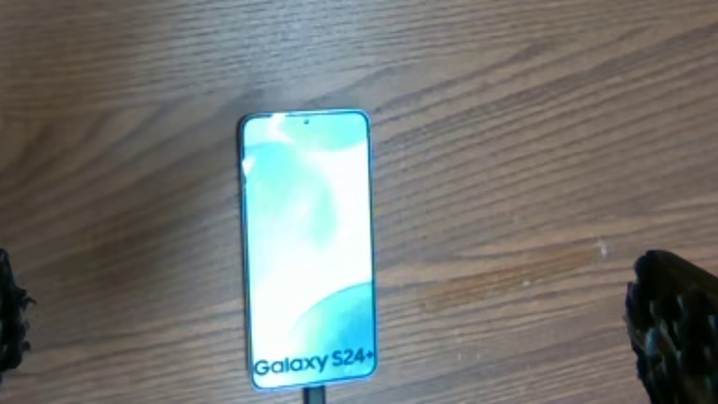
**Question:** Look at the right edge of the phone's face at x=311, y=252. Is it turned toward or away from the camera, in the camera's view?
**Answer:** Away from the camera

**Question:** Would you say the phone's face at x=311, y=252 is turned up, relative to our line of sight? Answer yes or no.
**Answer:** No

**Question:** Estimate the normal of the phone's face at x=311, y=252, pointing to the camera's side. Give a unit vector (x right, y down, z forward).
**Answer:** x=0.26, y=0.22, z=-0.94

